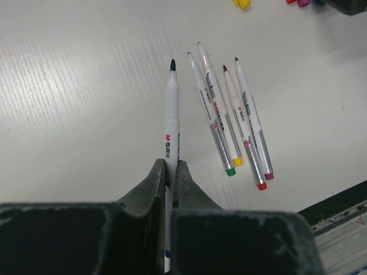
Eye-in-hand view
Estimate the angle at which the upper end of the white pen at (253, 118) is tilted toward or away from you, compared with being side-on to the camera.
2° toward.
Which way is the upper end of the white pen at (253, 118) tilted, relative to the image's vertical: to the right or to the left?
Left.
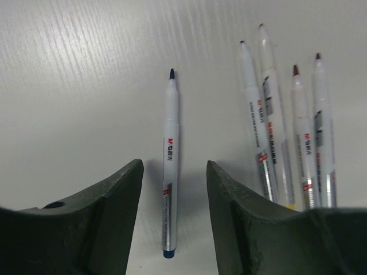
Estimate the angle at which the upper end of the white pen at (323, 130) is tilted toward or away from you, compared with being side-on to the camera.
9° toward.
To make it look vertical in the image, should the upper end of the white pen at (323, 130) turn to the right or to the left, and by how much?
Turn it 4° right.
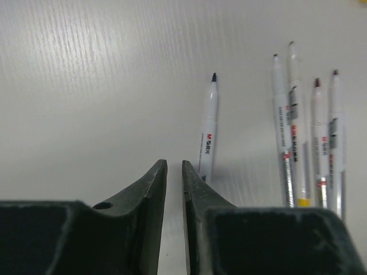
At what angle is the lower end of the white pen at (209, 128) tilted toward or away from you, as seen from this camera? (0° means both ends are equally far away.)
3° away.
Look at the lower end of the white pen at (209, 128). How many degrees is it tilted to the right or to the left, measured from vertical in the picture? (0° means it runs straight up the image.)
5° left.
